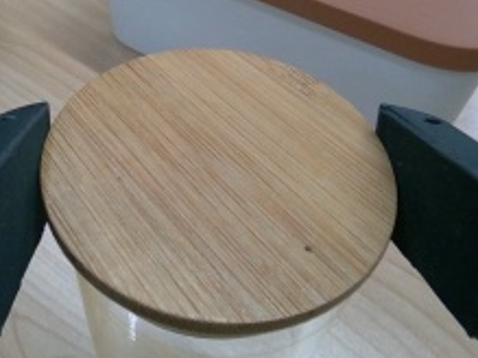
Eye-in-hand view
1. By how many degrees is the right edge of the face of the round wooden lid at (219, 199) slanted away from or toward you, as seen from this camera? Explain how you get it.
Normal (right, down, forward): (0.11, -0.62, -0.77)
Result: 6° away from me
